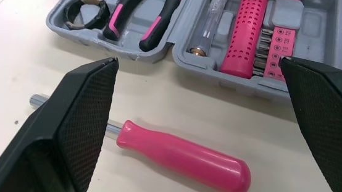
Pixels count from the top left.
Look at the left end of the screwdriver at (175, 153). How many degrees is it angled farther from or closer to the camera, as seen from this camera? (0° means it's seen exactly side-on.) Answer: 17° farther.
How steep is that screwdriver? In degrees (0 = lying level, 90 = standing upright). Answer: 3°.
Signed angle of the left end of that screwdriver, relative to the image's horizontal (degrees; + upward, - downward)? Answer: 21
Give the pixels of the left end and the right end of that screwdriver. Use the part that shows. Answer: (106, 126) and (250, 182)
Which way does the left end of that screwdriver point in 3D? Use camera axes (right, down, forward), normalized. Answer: (-0.90, -0.27, 0.35)
